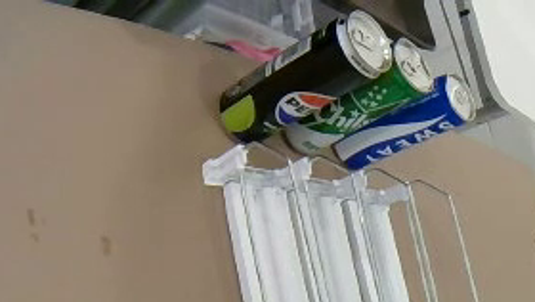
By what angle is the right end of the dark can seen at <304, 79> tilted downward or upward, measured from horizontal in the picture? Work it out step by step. Ends: right <387, 36>; left <224, 126>
Result: 29° upward
